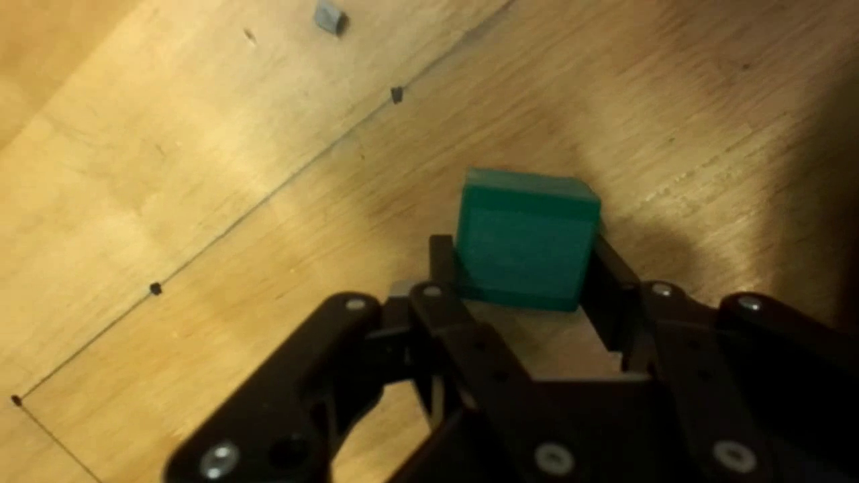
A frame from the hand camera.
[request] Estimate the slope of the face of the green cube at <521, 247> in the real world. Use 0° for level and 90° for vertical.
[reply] 3 degrees
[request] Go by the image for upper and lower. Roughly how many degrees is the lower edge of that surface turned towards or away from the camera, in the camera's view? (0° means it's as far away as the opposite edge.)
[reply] 15 degrees away
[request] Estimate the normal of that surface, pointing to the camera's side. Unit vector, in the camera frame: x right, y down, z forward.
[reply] [-0.11, 0.24, -0.97]
